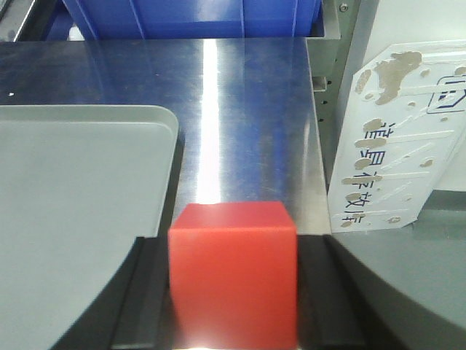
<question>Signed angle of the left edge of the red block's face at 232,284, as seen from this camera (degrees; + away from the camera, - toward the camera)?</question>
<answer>-2</answer>
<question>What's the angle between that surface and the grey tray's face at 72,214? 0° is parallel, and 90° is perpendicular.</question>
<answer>44°</answer>
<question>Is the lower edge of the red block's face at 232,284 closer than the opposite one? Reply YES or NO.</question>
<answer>NO</answer>
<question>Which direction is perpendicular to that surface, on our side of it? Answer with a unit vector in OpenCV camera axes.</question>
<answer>(0.04, 0.15, -0.99)</answer>
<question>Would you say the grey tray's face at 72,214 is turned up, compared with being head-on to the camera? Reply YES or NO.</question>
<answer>YES</answer>
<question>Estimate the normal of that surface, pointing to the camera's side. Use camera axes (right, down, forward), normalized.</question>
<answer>(-0.04, -0.58, -0.81)</answer>
